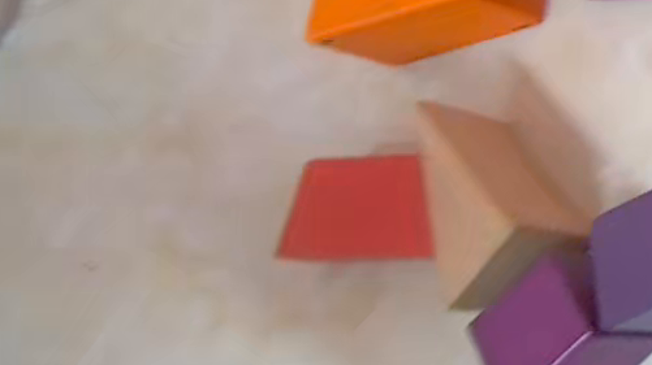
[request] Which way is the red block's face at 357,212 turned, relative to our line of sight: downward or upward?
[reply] up
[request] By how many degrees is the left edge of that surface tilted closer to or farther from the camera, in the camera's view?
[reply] farther by 53°
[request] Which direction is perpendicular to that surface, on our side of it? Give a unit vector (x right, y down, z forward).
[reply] [-0.78, -0.24, -0.57]
